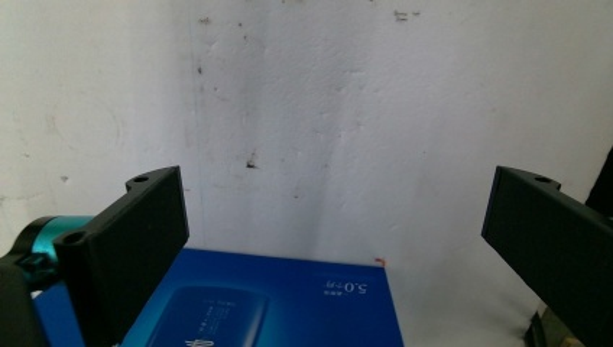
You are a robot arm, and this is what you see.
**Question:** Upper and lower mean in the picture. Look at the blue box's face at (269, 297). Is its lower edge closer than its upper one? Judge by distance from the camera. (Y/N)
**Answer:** Y

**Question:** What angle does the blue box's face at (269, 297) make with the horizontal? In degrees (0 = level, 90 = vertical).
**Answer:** 90°

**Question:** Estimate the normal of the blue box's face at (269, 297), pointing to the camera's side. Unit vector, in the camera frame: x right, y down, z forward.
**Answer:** (0.08, -0.93, -0.36)

